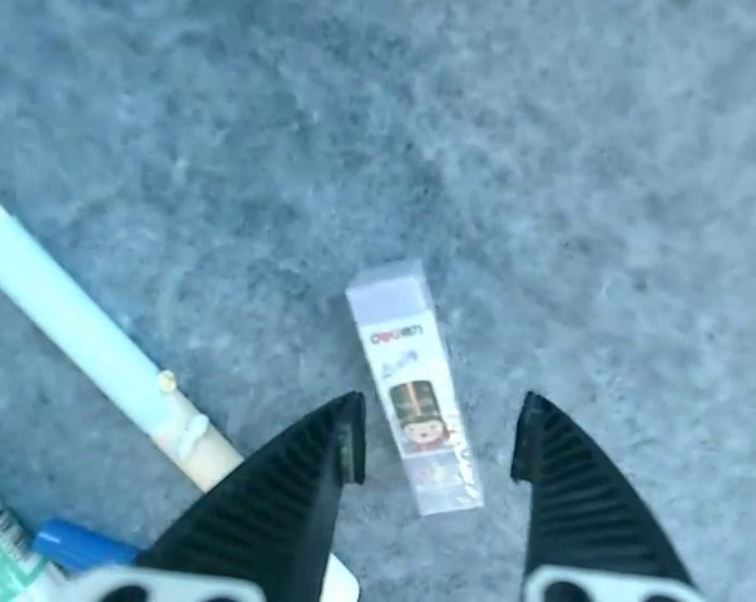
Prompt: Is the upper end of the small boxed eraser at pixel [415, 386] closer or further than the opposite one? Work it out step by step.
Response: Ends: upper [378, 267]; lower [454, 514]
Axis, lower to upper (right, down, forward): x=-0.28, y=-0.89, z=-0.36
Result: Closer

